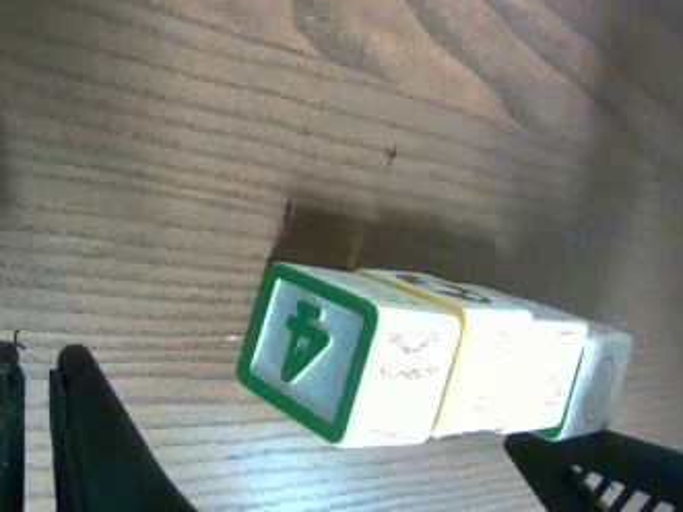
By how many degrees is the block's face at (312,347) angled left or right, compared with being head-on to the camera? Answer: Left by 37°
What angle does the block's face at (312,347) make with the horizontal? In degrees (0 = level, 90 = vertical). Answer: 89°
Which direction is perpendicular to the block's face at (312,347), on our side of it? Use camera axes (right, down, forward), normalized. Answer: (-0.57, -0.10, -0.82)
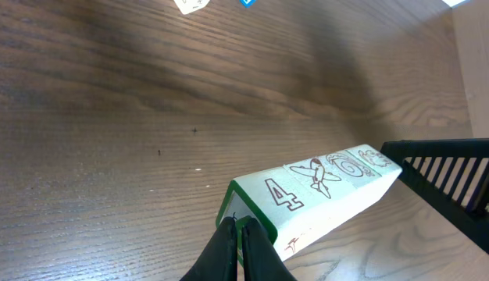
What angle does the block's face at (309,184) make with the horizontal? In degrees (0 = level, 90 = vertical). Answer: 45°
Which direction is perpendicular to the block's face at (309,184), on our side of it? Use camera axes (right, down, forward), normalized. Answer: (0.30, -0.79, -0.53)
